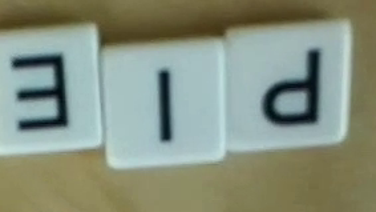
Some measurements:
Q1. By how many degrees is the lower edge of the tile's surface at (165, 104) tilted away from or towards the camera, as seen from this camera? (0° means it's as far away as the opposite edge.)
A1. Away from the camera by 12°

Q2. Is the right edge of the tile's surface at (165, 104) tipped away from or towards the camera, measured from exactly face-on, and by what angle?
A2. Away from the camera by 6°

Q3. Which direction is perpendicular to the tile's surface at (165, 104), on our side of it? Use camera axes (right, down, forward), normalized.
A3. x=0.12, y=0.21, z=-0.97

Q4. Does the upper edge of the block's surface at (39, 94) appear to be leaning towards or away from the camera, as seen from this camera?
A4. Towards the camera

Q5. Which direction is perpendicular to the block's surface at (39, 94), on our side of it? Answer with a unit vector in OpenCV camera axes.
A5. x=0.13, y=0.19, z=-0.97

